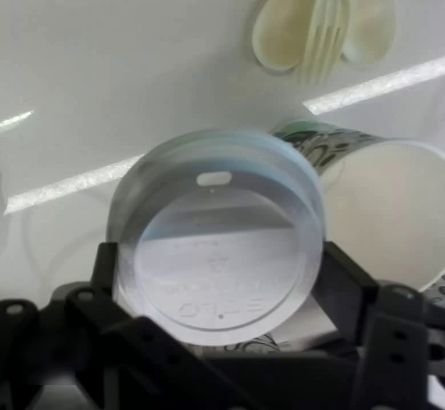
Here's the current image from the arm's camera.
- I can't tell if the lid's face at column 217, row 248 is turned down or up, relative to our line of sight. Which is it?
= Down
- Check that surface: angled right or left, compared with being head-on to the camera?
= Right
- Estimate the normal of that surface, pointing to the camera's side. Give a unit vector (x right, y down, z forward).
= x=0.19, y=0.38, z=-0.91
